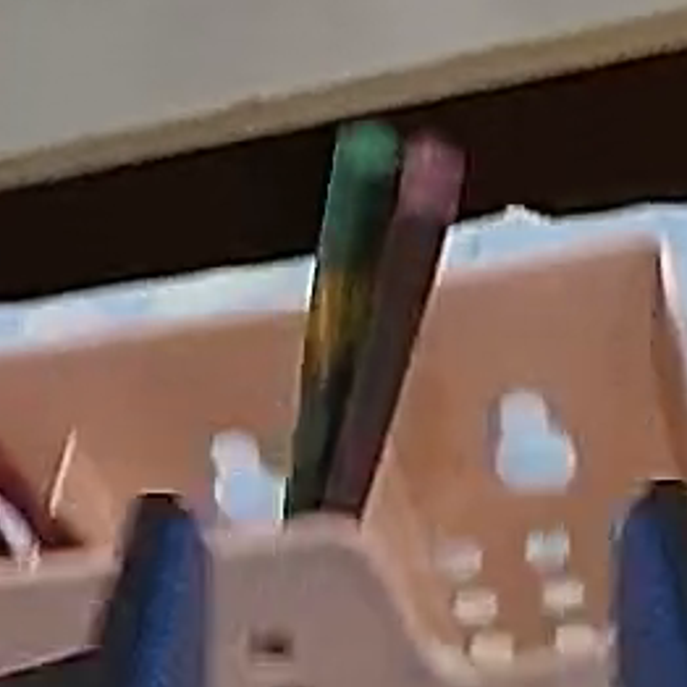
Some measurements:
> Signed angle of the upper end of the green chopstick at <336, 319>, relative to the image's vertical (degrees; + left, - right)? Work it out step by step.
Ends: upper <374, 121>; lower <298, 517>
Result: -11
